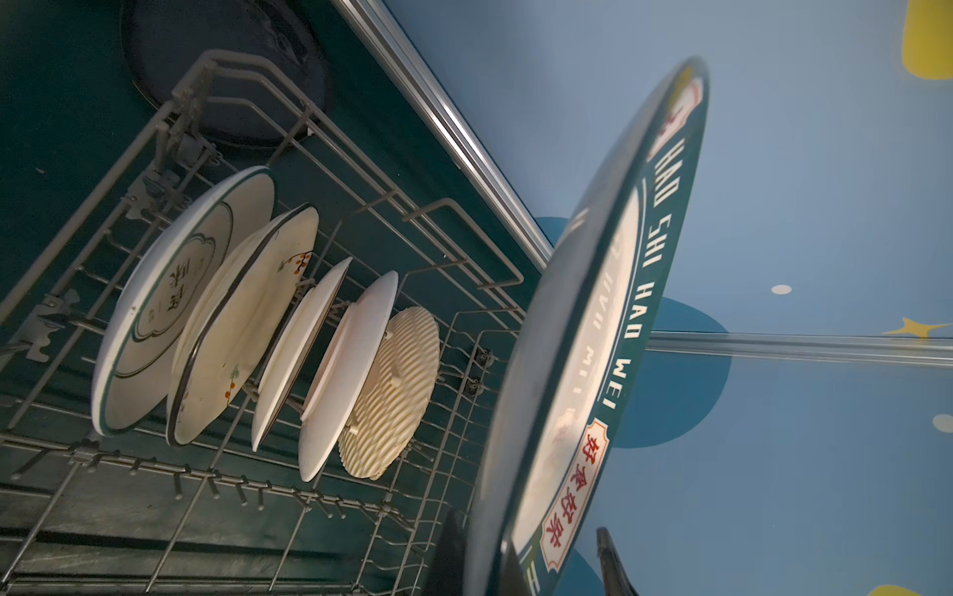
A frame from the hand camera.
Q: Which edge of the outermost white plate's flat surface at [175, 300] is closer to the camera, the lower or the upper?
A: Upper
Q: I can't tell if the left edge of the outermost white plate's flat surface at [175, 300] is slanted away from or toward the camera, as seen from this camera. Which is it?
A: Toward
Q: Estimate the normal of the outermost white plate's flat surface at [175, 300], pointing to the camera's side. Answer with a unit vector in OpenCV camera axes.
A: x=0.84, y=0.46, z=0.30
